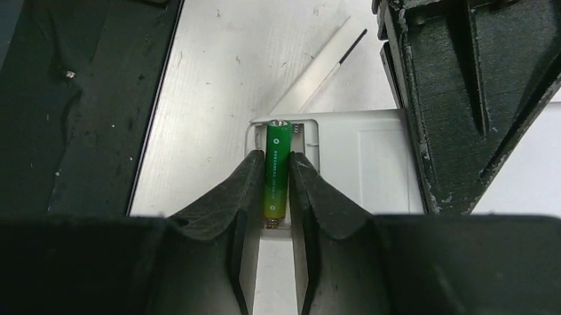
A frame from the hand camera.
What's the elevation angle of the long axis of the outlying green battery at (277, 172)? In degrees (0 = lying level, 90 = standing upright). 16 degrees
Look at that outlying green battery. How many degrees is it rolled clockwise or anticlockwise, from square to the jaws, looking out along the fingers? Clockwise by 3 degrees
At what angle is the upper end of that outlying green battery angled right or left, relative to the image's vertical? Right by 3 degrees
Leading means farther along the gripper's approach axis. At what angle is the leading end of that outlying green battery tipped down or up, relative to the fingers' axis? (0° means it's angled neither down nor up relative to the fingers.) Up by 47 degrees
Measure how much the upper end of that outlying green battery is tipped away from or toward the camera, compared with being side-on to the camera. Toward the camera by 16 degrees
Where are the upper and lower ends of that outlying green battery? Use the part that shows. (279, 120) and (274, 227)
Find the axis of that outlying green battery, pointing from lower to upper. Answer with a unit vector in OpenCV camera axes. [0.05, -0.97, -0.23]
